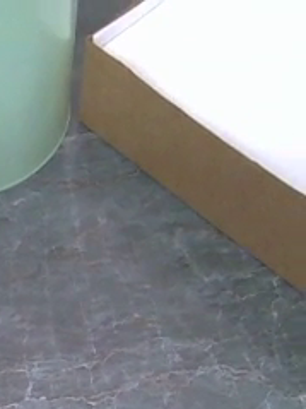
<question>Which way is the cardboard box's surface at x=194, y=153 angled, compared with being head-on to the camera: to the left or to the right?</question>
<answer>left</answer>
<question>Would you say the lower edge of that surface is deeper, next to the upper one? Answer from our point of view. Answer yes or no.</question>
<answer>yes</answer>
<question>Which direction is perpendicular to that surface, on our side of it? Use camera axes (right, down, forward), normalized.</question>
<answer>x=-0.71, y=0.54, z=-0.46</answer>
